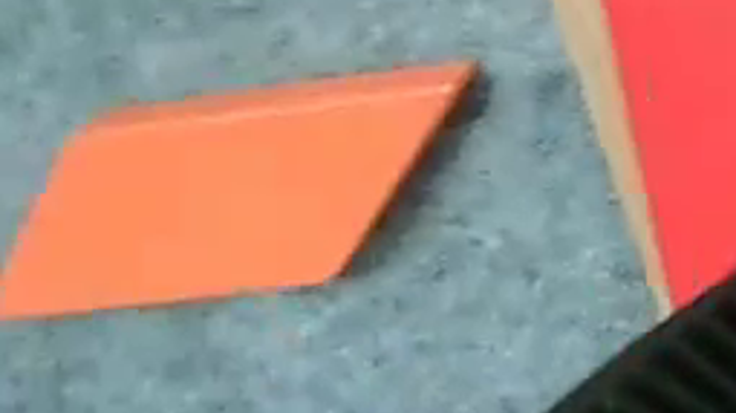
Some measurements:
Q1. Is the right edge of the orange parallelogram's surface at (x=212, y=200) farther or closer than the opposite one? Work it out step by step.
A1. Normal (right, down, forward): (-0.36, 0.46, -0.81)
Result: Closer

